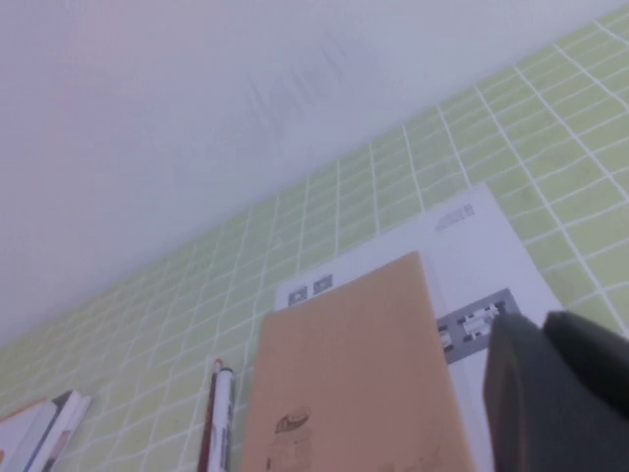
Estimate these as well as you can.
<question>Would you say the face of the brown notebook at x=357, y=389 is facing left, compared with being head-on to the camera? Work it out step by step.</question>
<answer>Normal (right, down, forward): (-0.50, -0.76, -0.42)
Result: yep</answer>
